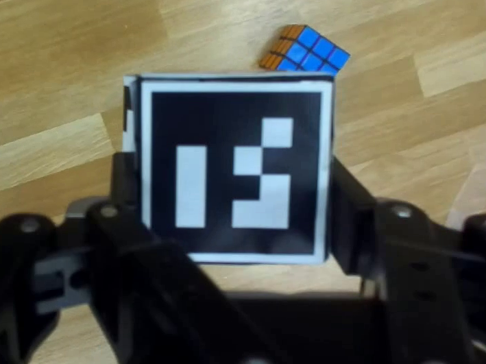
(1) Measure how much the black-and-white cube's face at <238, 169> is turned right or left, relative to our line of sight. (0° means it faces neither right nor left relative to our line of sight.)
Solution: right by 8°
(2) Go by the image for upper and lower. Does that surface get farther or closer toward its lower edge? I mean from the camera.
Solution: farther
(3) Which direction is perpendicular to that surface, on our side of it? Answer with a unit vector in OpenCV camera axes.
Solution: [0.15, 0.21, -0.97]
